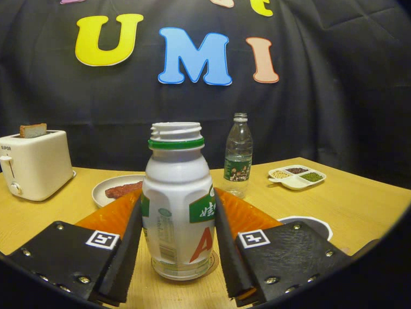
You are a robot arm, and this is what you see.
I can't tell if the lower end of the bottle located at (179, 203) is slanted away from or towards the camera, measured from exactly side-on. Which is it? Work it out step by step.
Ends: lower (188, 280); upper (172, 122)
Axis, upper to lower (right, down, forward): [0.08, 0.99, 0.10]
Result: away from the camera
